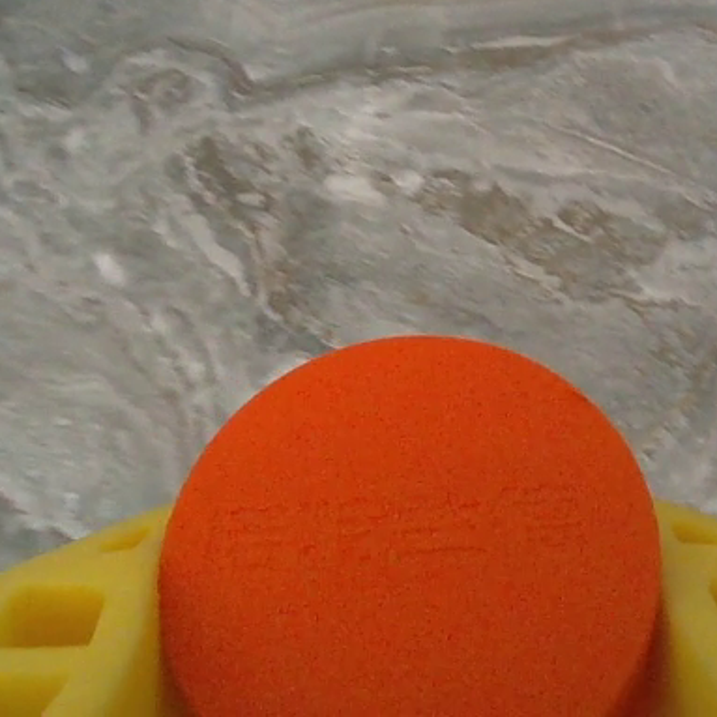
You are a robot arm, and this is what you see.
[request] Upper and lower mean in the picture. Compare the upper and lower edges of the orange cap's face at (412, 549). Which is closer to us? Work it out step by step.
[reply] Normal (right, down, forward): (-0.13, -0.54, -0.83)
Result: lower
